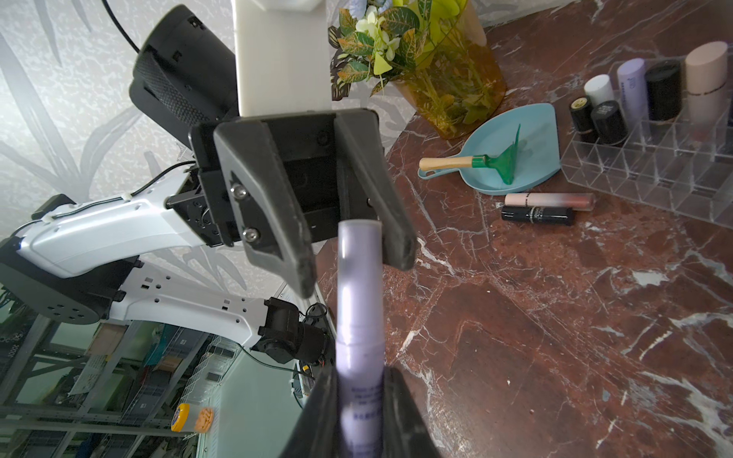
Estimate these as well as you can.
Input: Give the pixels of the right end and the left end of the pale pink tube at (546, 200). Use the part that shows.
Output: (595, 201) and (504, 199)
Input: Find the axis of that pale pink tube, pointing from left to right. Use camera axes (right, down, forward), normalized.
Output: x=0.61, y=0.10, z=-0.78
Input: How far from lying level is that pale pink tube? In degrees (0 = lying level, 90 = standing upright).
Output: 2 deg
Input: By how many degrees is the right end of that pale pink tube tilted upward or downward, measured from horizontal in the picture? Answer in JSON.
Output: {"direction": "down", "degrees": 1}
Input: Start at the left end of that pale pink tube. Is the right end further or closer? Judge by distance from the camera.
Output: closer
